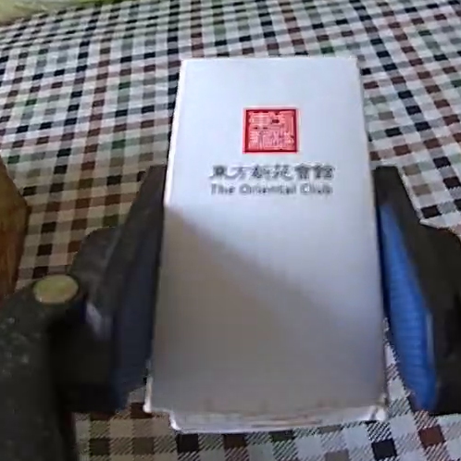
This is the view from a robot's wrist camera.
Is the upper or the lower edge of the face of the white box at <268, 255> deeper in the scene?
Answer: Upper
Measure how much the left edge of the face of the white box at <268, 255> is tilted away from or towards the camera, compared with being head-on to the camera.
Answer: Away by 2°
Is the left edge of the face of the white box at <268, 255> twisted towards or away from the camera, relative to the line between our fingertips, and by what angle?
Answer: Away by 3°
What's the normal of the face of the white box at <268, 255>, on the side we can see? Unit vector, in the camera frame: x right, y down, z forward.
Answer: [-0.10, -0.36, -0.93]
